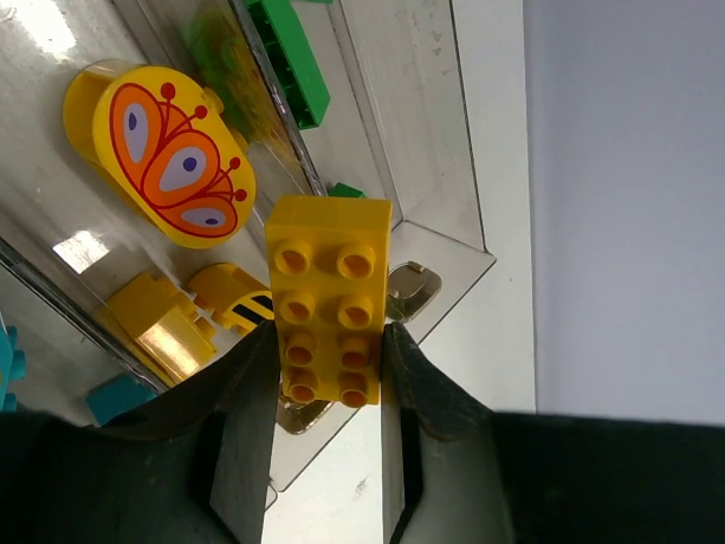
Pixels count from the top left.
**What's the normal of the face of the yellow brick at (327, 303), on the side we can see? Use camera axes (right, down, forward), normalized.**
x=-0.09, y=0.52, z=-0.85

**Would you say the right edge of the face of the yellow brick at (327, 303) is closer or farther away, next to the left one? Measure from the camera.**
closer

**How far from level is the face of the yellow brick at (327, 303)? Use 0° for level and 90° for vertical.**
49°

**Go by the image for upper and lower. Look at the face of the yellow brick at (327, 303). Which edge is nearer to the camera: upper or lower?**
upper

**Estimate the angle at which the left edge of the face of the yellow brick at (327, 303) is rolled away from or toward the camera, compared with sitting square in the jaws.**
away by 7°

